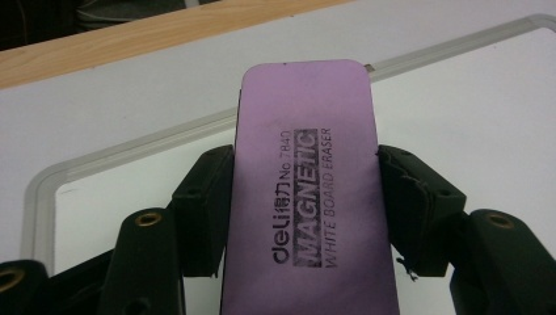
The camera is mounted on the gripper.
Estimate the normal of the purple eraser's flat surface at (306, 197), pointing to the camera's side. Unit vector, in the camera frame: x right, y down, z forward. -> (-0.05, -0.41, -0.91)
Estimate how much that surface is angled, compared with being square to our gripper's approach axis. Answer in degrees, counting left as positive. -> 4
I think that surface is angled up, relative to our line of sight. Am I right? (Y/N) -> Y
